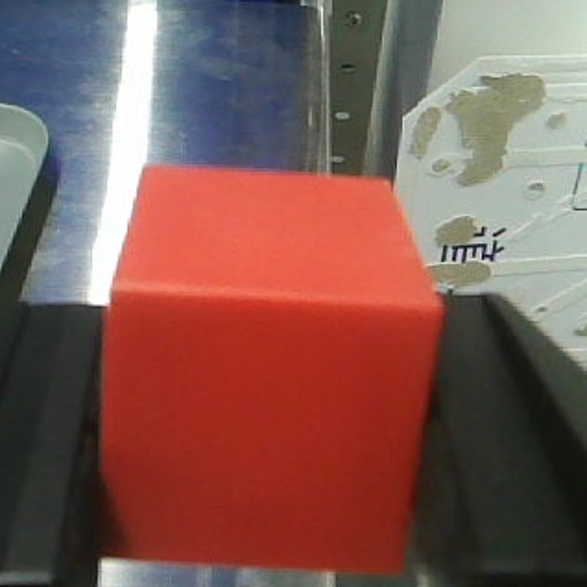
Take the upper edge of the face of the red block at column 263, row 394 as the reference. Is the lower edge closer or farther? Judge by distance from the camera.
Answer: Farther
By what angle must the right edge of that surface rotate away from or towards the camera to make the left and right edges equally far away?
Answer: Turn it 3° towards the camera
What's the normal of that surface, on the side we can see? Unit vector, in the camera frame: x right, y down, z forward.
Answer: x=0.07, y=0.54, z=-0.84
